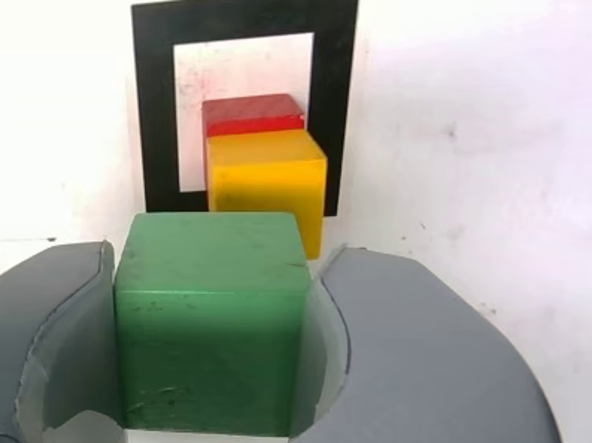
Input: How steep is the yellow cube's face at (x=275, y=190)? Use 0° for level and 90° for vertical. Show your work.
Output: Normal (right, down, forward): [0.14, 0.32, -0.94]
Up: [0.18, 0.40, -0.90]
Result: 6 degrees
